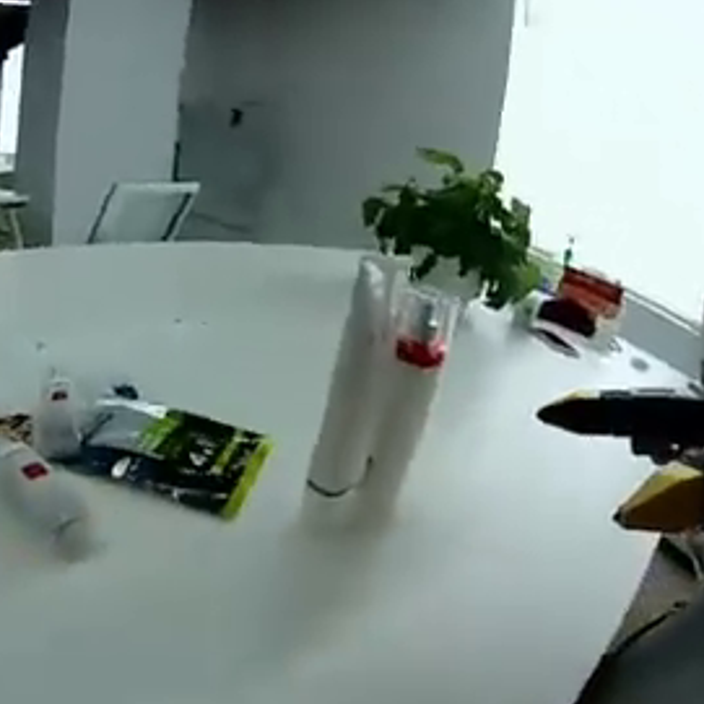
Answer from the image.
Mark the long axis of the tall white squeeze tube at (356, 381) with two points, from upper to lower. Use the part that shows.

(379, 260) and (328, 502)

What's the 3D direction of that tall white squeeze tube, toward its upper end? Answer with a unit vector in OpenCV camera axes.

(0.19, -0.93, -0.31)

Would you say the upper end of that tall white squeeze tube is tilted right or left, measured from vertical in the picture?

Right

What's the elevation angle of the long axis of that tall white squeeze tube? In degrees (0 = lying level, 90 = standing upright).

88°

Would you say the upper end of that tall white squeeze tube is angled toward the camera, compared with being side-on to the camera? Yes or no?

Yes

